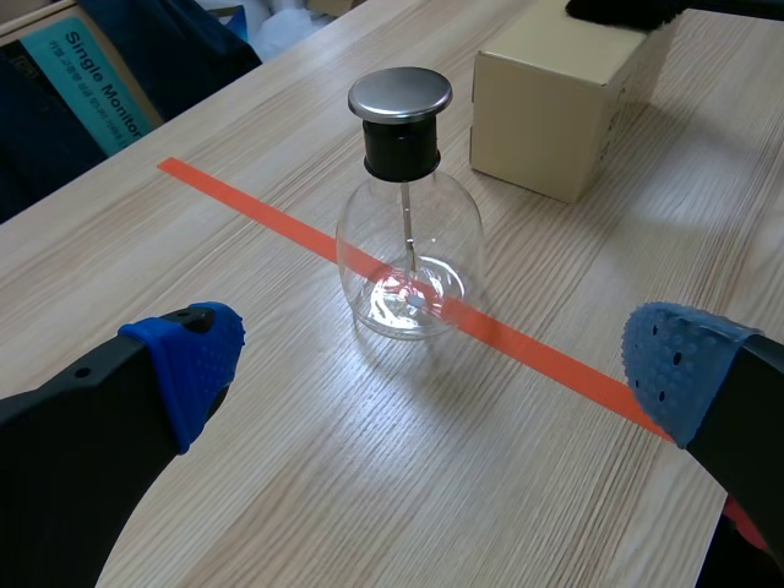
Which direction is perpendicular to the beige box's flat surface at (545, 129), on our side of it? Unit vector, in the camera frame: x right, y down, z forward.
x=-0.59, y=0.67, z=-0.46

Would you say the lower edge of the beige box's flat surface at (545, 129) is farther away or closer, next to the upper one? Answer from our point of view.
farther away

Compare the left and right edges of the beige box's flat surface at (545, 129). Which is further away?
the left edge

